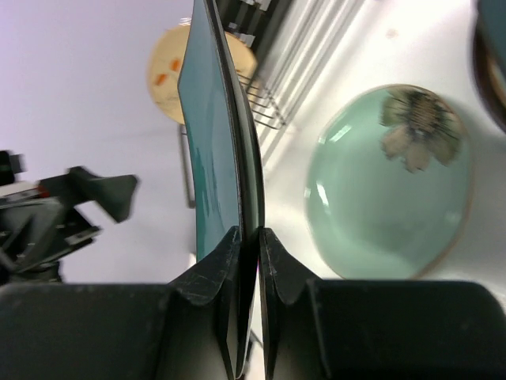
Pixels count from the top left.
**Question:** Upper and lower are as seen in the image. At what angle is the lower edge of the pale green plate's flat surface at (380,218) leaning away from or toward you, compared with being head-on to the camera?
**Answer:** Toward by 5 degrees.

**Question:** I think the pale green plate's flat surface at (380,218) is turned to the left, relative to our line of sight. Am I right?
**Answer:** Yes.

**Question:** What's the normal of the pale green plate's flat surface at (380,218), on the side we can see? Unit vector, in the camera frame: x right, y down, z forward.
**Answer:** x=-0.89, y=-0.12, z=-0.43

